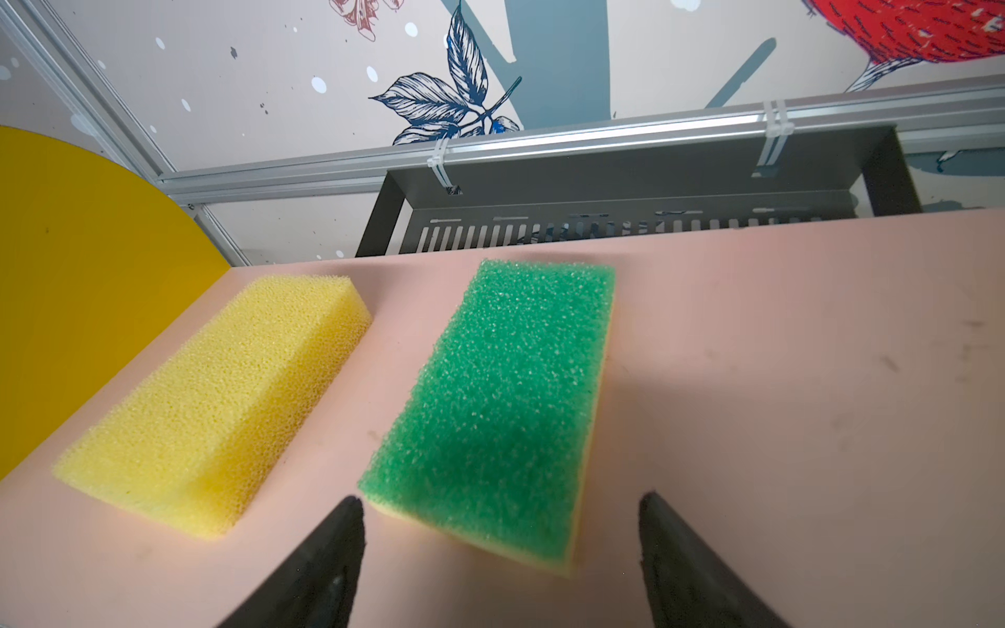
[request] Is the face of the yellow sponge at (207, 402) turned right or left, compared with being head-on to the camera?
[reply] Left.
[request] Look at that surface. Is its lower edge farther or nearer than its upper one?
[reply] Nearer.
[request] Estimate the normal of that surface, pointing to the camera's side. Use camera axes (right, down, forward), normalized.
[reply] (-0.17, -0.72, -0.67)
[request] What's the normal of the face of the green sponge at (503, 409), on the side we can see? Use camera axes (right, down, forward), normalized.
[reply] (-0.20, -0.71, -0.68)
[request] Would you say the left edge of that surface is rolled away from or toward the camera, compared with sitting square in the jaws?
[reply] Away.
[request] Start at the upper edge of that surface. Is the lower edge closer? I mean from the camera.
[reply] Yes.
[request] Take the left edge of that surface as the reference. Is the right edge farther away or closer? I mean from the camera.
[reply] Closer.
